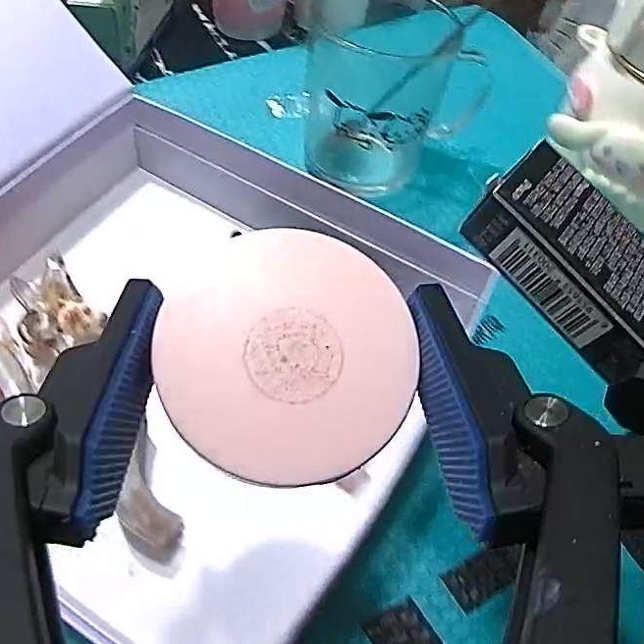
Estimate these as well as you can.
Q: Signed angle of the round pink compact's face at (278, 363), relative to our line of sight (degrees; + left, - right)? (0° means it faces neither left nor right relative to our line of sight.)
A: -6
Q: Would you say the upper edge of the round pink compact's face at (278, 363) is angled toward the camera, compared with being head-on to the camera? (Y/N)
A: N
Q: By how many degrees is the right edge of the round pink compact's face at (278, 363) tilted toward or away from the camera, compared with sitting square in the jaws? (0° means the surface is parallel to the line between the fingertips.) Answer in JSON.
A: {"direction": "away", "degrees": 5}
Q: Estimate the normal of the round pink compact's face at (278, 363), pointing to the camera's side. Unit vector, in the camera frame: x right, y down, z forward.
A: x=0.16, y=-0.24, z=-0.96
